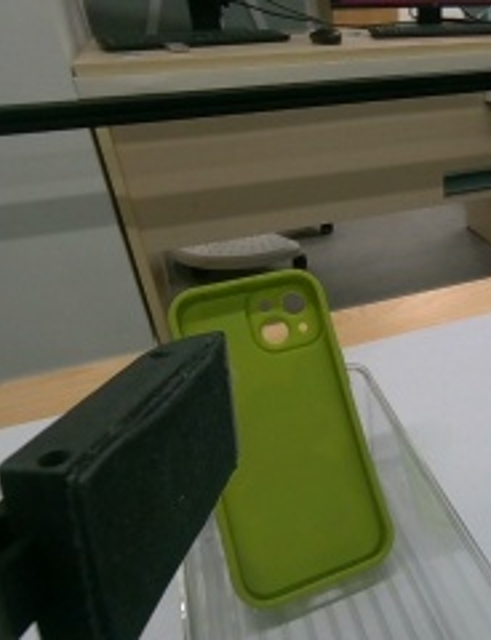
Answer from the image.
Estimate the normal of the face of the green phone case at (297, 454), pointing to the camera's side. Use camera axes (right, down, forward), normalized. (-0.03, -0.26, -0.97)
